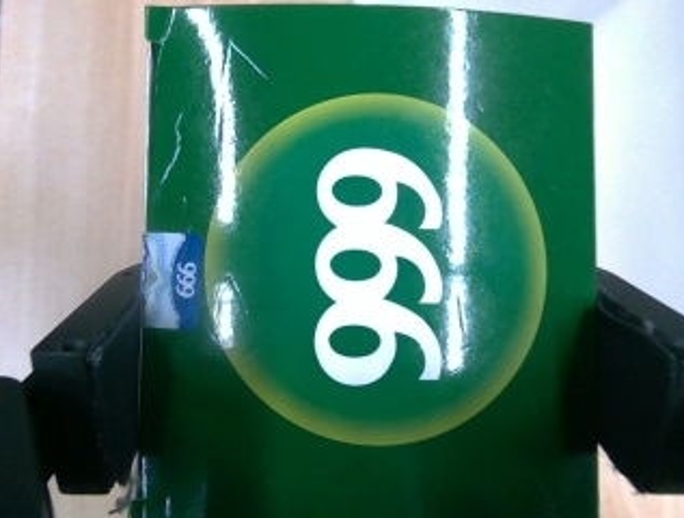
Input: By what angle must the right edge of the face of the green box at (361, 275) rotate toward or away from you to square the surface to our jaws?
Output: turn it 1° toward me
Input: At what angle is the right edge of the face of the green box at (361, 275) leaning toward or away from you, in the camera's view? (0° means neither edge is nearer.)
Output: 7° away from me
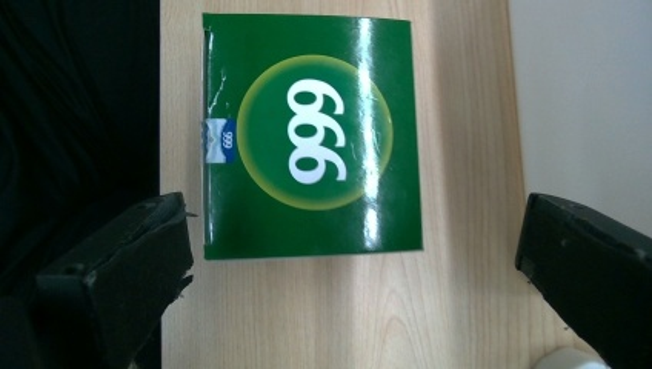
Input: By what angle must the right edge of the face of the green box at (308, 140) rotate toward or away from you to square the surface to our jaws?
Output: turn it 8° toward me
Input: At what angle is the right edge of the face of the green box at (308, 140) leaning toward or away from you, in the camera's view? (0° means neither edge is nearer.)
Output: 5° away from me
